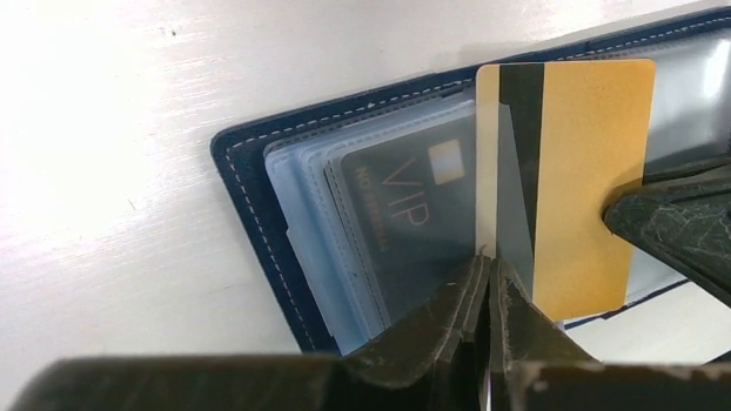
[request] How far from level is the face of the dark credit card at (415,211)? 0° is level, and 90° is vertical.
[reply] 2 degrees.
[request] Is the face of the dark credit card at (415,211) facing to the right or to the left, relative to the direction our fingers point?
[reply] Right.
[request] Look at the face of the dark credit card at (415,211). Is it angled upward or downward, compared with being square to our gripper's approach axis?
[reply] Up.
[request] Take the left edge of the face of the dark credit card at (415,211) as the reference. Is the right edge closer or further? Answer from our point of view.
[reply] Further.
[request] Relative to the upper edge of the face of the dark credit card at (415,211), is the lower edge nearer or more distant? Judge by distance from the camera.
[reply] More distant.
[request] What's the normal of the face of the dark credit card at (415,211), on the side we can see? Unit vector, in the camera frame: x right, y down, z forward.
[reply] x=0.20, y=0.37, z=-0.91
